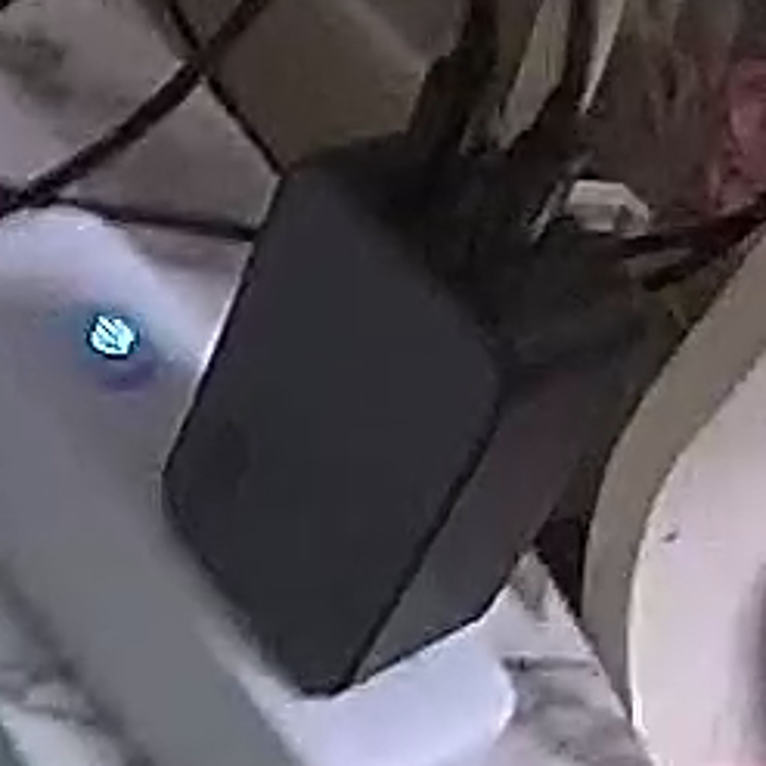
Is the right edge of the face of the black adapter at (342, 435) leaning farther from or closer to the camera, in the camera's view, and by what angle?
40° closer

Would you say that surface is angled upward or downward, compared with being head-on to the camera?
Down

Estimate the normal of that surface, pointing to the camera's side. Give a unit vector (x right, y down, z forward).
(-0.59, 0.26, -0.76)

